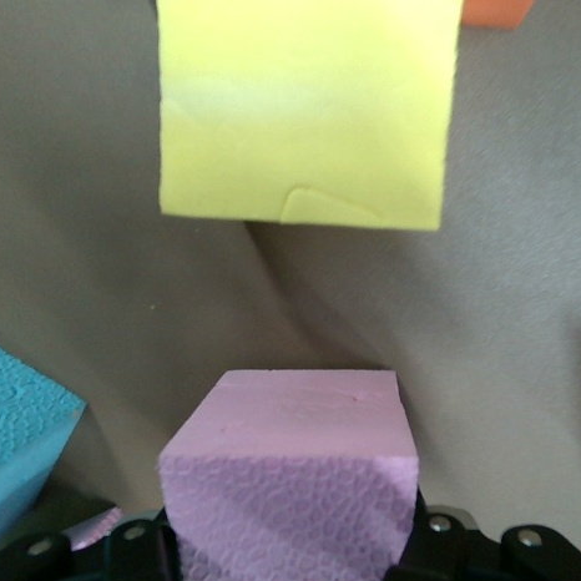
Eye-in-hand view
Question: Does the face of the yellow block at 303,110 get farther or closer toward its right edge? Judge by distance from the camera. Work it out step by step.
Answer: Normal (right, down, forward): [-0.20, 0.19, -0.96]
Result: closer

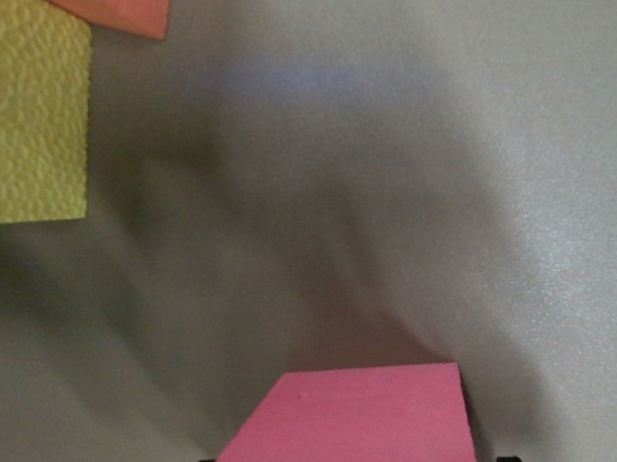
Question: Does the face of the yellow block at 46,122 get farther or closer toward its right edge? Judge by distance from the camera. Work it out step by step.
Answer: Normal (right, down, forward): [0.94, 0.17, -0.29]
Result: farther

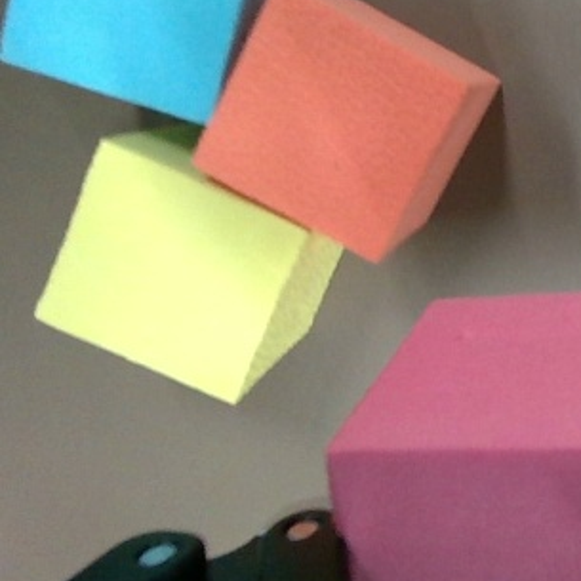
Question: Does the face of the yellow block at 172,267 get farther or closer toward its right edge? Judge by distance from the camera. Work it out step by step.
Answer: Normal (right, down, forward): [-0.37, 0.30, -0.88]
Result: closer

